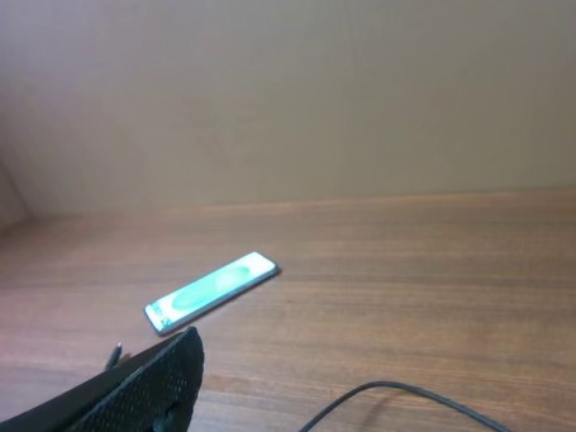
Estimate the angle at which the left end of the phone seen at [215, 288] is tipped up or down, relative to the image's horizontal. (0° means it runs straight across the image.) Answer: 28° down
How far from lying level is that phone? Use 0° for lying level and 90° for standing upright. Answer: 1°
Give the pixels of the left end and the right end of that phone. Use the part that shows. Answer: [150, 322] and [273, 258]
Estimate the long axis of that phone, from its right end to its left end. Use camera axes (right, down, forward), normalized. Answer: x=-0.85, y=0.41, z=-0.33
